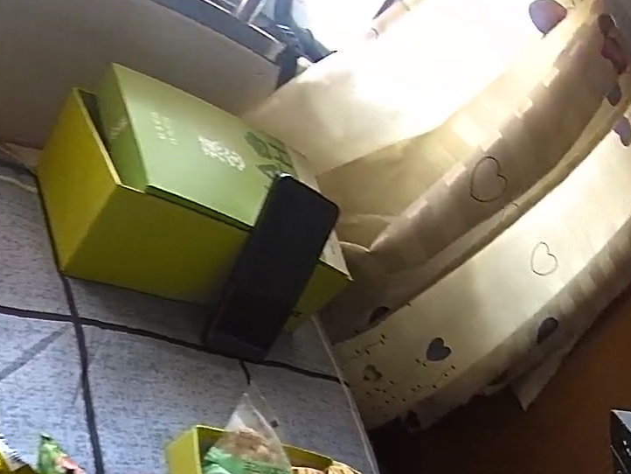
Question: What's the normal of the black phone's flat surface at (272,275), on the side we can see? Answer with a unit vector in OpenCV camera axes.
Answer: [0.59, 0.37, -0.72]

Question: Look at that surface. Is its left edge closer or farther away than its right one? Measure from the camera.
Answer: closer

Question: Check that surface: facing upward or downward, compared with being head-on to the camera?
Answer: down

